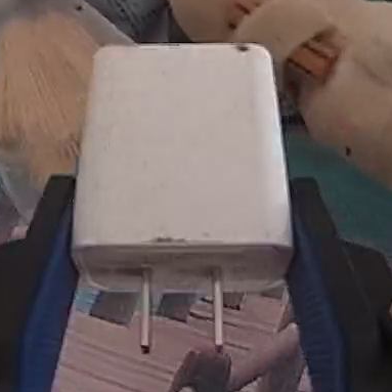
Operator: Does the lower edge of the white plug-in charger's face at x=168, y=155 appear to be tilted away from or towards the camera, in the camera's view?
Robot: towards
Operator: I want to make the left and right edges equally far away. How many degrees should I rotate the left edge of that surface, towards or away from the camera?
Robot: turn it towards the camera by 4°
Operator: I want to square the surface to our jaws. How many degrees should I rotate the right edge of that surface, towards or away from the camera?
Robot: turn it away from the camera by 3°
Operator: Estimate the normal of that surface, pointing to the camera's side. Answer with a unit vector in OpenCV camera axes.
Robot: (-0.03, -0.42, -0.91)
